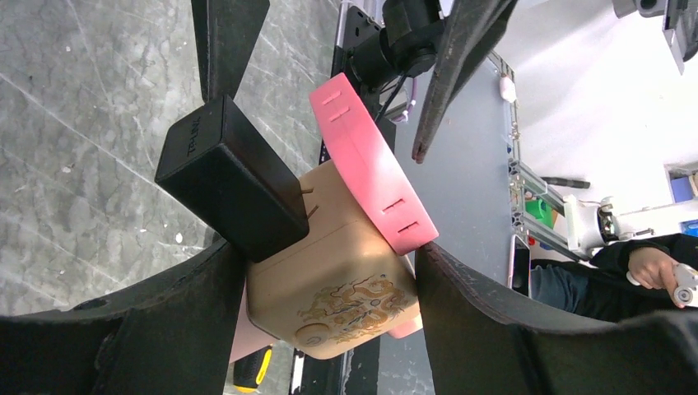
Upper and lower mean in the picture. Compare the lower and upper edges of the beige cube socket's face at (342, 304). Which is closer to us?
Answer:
the upper edge
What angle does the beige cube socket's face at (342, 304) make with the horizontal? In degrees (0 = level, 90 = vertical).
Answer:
51°
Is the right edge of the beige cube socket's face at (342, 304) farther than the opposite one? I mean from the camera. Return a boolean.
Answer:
true
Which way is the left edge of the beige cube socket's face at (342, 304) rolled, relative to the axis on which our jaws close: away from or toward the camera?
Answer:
toward the camera
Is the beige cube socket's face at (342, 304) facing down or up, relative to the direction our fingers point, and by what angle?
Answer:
up by 21°
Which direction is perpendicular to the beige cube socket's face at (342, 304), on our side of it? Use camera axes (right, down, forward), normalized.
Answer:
[0.18, 0.49, -0.85]
